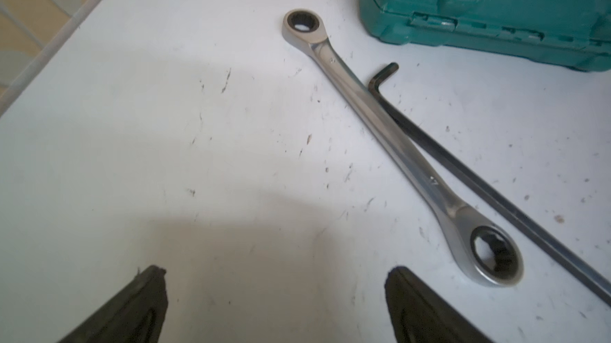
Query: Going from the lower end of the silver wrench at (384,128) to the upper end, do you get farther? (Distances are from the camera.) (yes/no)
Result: Yes.
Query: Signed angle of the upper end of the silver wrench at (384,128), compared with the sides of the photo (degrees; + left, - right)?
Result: 39
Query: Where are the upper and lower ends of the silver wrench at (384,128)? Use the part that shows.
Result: (289,10) and (510,286)
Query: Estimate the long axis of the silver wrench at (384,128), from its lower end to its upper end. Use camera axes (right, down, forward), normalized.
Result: [-0.52, -0.82, 0.24]
